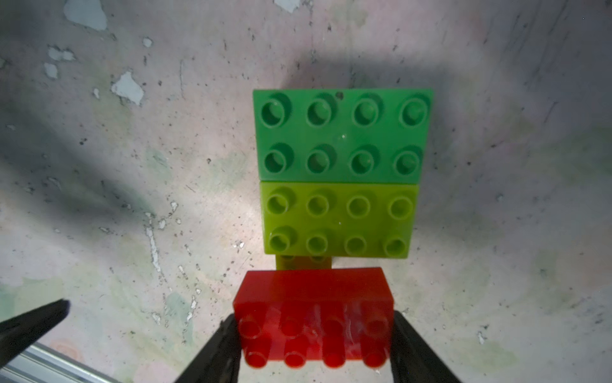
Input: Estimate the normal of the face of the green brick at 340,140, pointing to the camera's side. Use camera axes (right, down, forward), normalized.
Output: (-0.02, 0.22, -0.98)
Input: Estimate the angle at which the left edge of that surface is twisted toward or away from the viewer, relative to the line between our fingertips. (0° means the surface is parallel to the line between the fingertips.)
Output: 0 degrees
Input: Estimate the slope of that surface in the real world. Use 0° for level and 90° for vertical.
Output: 5 degrees
